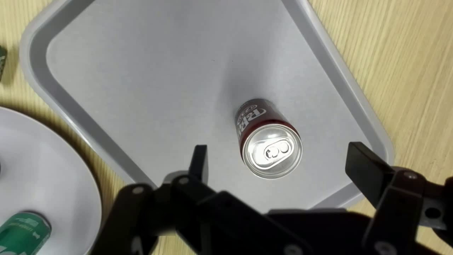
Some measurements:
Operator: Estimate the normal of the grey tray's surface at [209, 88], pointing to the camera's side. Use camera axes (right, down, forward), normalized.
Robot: x=0.02, y=0.29, z=-0.96
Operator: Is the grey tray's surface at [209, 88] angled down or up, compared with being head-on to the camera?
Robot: Down
